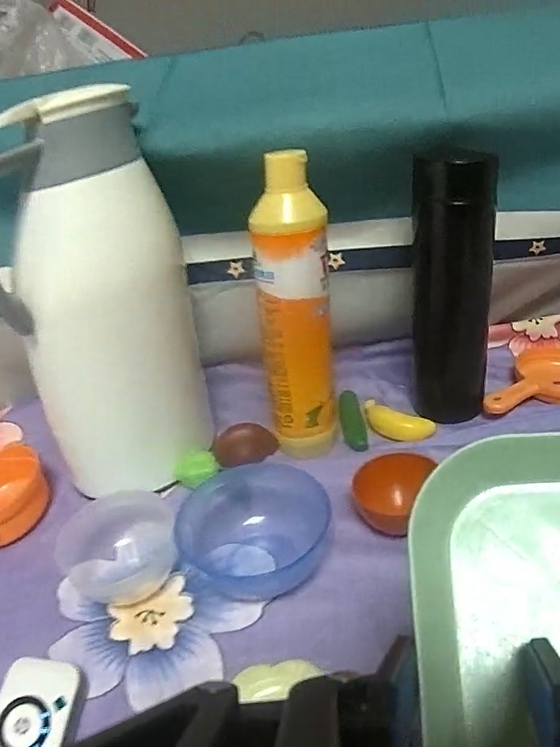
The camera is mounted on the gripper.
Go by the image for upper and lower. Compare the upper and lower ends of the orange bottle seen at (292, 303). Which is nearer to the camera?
Upper.
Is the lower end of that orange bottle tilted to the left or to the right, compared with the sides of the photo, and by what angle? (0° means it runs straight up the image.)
Right by 4 degrees.
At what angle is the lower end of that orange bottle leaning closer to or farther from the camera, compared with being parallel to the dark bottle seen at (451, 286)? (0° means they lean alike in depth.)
Closer by 1 degree.
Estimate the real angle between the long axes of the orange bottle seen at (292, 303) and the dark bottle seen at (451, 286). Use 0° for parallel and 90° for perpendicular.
3 degrees.
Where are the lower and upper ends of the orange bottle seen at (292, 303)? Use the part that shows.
(306, 457) and (286, 150)
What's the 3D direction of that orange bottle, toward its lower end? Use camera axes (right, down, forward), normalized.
(0.11, 0.89, 0.43)
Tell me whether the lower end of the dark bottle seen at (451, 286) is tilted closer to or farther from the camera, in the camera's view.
Farther.
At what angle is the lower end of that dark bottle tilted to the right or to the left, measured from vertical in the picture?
0 degrees.
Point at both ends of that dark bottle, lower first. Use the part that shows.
(450, 423) and (452, 150)
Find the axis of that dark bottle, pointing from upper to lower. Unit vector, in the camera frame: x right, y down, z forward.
(0.16, 0.88, 0.45)
